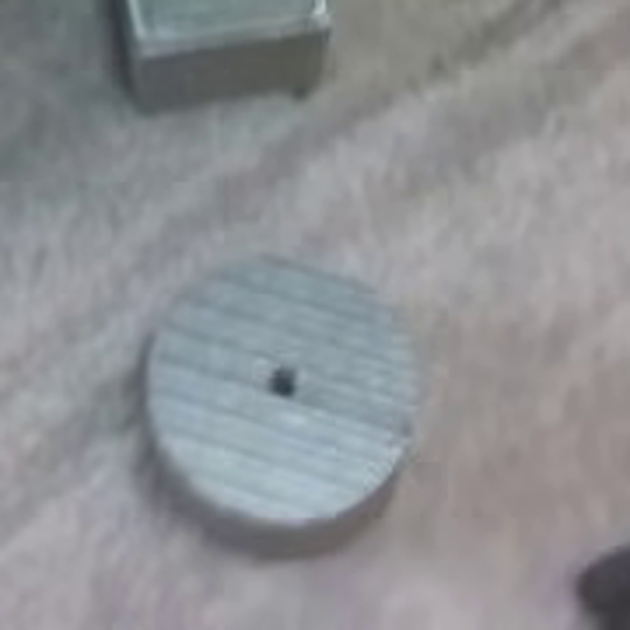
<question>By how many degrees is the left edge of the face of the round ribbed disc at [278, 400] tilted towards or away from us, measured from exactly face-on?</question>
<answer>2 deg towards.</answer>
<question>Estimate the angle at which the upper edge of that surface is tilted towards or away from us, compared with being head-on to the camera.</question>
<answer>17 deg away.</answer>
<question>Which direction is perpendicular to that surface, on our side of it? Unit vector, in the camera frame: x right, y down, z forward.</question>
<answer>[0.05, -0.33, -0.94]</answer>
